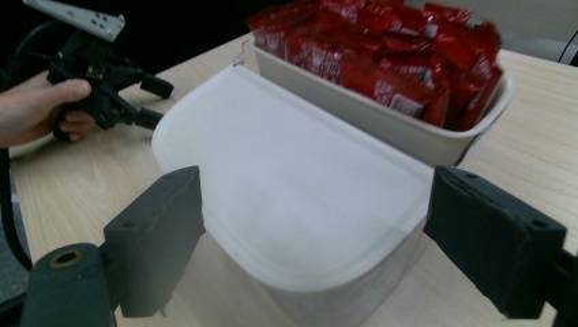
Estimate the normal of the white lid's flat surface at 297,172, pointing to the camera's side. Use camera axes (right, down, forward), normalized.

[-0.17, -0.59, -0.79]

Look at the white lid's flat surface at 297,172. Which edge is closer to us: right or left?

right

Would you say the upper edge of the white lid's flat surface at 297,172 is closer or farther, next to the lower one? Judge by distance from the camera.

farther

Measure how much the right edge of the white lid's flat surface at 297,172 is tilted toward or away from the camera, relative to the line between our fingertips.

11 degrees toward

